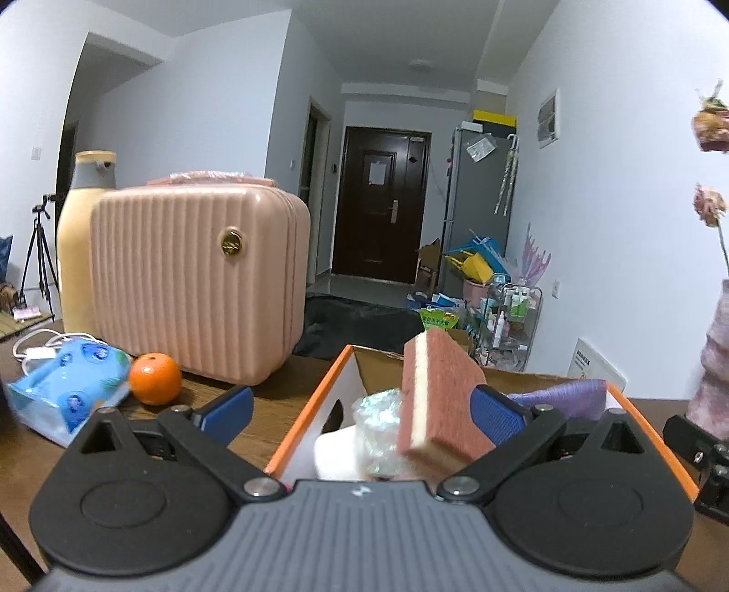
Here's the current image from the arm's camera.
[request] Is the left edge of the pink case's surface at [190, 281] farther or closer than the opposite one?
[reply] farther
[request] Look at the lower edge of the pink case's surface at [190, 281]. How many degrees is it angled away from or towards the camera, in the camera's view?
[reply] away from the camera by 14 deg
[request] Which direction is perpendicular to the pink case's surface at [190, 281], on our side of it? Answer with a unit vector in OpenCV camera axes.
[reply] (-0.12, 0.23, -0.97)
